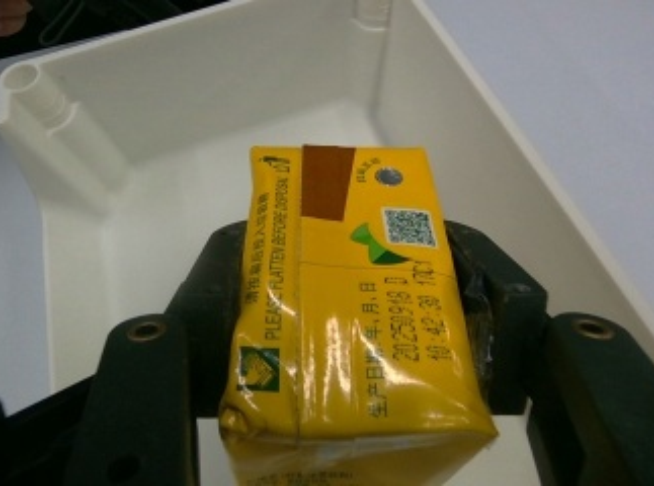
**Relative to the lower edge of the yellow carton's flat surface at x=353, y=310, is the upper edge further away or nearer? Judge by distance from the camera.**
further away

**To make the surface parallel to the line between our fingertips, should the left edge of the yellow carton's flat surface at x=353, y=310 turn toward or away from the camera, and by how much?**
turn it away from the camera by 1°

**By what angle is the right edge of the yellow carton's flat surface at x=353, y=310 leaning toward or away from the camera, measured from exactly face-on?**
away by 6°

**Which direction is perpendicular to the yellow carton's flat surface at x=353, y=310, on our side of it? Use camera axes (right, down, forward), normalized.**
(0.04, -0.53, -0.85)

